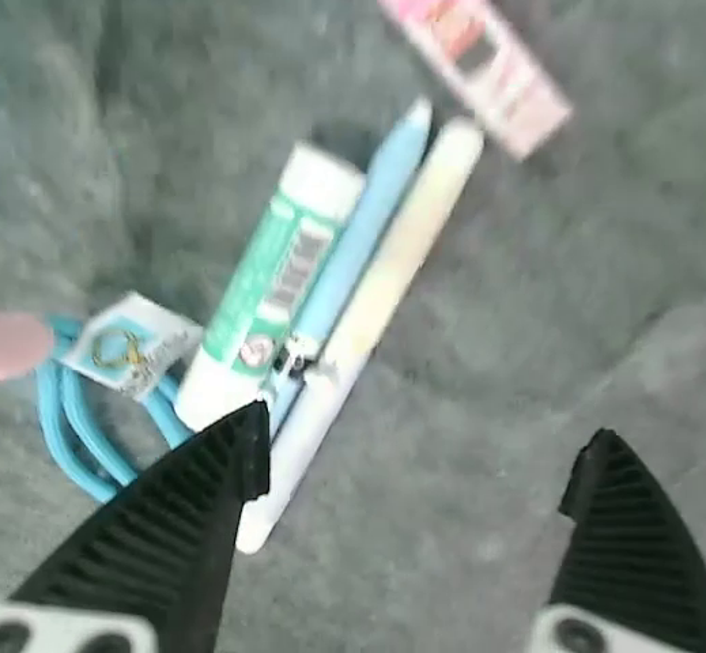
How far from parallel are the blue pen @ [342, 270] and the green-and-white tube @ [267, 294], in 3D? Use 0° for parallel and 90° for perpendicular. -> 3 degrees
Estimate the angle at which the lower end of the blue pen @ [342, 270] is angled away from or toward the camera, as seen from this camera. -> Away from the camera by 10 degrees
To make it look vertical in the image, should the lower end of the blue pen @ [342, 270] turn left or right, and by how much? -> Turn it right by 27 degrees
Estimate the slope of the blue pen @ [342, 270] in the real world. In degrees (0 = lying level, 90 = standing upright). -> 4 degrees
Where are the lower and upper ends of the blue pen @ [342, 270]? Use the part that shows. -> [260, 429] and [429, 101]
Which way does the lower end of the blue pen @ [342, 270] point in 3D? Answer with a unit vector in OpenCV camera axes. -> (-0.46, 0.86, 0.24)
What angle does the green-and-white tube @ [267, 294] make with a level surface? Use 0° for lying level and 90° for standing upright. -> 7 degrees
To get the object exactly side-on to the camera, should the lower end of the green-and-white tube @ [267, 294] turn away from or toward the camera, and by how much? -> Turn it toward the camera by 12 degrees
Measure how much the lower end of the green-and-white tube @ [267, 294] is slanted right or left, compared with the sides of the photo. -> Left by 26 degrees
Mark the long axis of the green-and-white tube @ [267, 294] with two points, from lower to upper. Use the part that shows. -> [198, 432] and [336, 155]
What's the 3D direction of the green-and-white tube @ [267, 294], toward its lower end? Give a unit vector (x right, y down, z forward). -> (-0.47, 0.87, 0.19)
